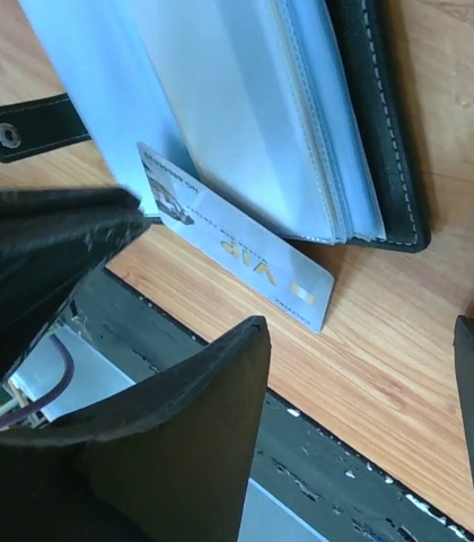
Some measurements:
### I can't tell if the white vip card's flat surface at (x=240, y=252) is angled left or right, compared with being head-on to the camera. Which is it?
left

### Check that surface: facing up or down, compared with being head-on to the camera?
down

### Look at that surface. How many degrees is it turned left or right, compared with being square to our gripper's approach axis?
left by 32 deg

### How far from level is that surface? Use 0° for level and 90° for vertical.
10 deg

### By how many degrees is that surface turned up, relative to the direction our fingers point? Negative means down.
1

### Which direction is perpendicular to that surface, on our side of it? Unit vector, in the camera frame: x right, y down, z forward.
(-0.66, 0.65, -0.39)

